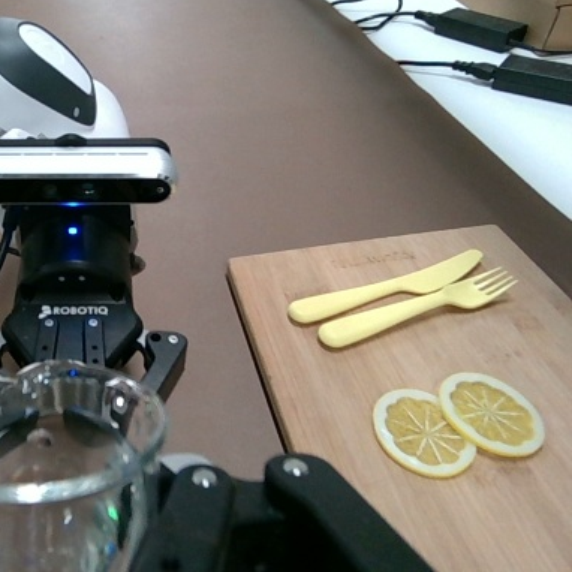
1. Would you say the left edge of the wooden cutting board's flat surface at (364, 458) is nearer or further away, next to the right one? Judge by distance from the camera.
nearer
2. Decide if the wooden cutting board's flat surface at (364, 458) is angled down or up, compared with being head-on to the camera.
up
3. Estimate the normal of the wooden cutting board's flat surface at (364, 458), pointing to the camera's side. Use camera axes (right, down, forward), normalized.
(0.10, -0.70, -0.71)
